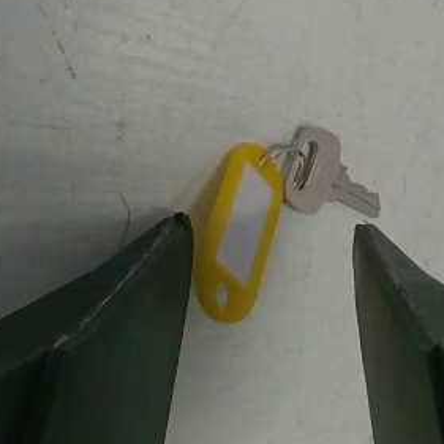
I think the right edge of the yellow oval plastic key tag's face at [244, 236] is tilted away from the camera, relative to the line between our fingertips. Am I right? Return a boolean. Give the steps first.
Normal (right, down, forward): (0.75, -0.12, -0.65)
Line between the fingertips: (0.99, 0.01, -0.12)
Result: true
